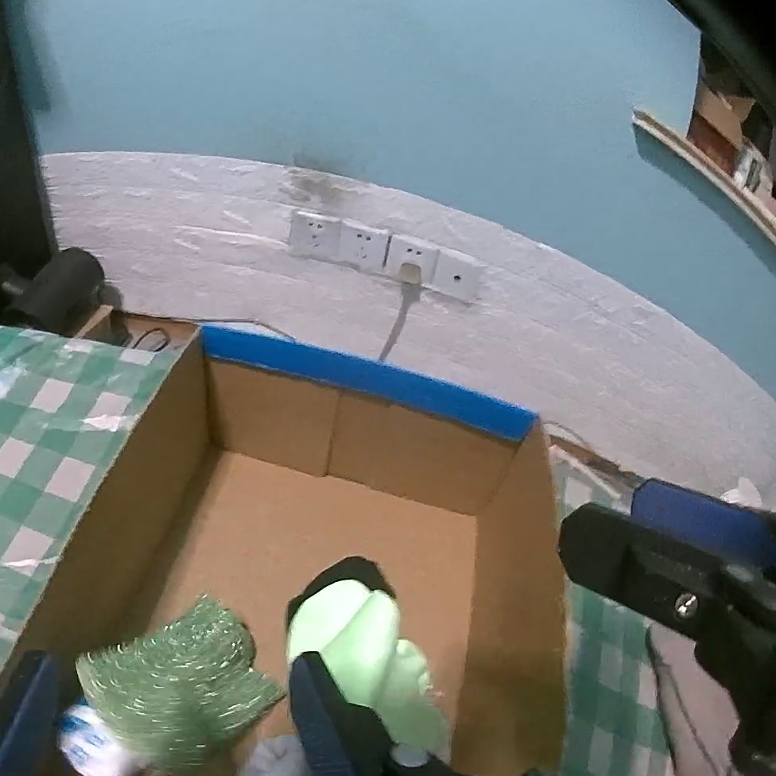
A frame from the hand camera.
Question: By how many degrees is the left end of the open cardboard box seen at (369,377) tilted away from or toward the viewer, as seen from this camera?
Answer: 0 degrees

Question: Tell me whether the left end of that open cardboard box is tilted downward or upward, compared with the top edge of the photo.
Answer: Upward

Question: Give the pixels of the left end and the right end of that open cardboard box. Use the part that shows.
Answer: (200,340) and (533,431)

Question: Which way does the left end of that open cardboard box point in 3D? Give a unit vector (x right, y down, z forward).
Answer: (-0.97, -0.25, -0.04)

